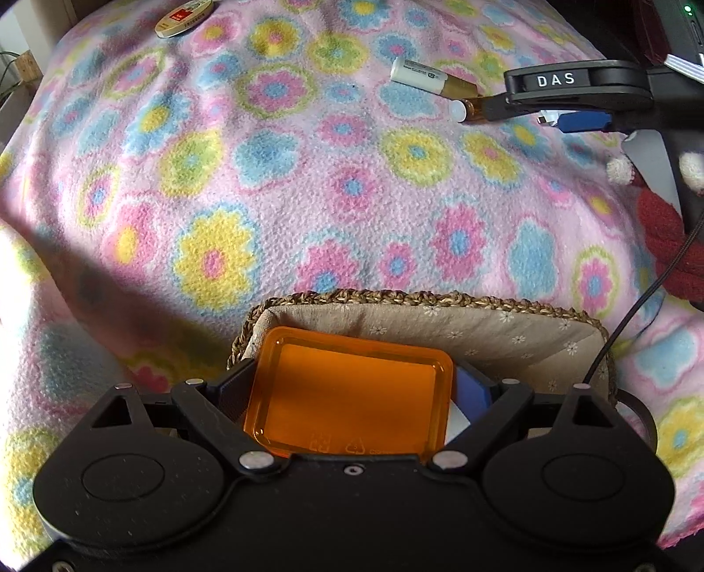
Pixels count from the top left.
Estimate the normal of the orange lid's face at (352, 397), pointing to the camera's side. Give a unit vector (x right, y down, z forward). (-0.01, -0.36, -0.93)
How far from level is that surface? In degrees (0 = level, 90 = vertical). 7 deg
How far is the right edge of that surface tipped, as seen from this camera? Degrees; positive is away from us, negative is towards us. 0
